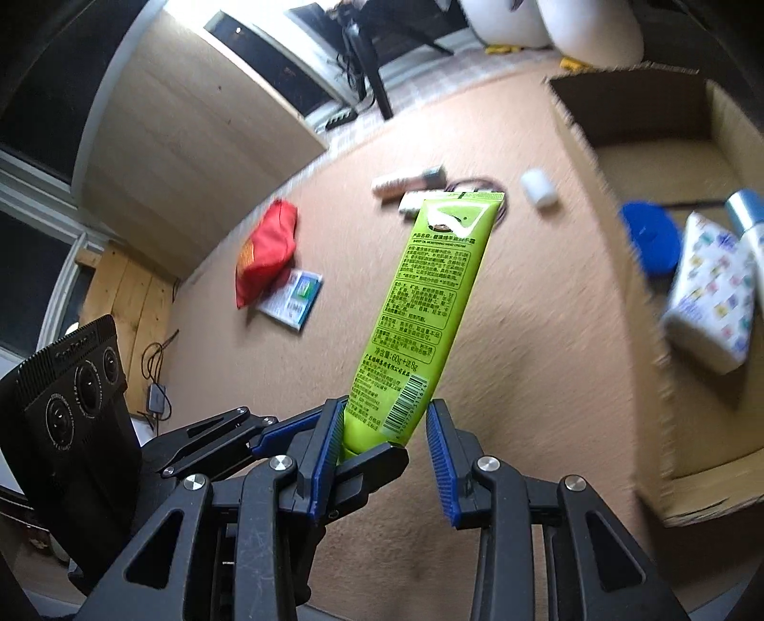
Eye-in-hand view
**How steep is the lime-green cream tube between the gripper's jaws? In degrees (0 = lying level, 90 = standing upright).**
1°

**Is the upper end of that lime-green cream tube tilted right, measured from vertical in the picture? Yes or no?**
yes

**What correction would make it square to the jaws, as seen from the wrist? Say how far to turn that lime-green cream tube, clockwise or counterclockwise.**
turn it 23° counterclockwise

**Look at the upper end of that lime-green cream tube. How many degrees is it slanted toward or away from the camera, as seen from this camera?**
8° away

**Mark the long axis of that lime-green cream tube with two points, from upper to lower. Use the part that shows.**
x=469, y=180 and x=358, y=462

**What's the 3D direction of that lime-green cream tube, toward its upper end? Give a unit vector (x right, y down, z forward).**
(0.37, -0.92, 0.10)

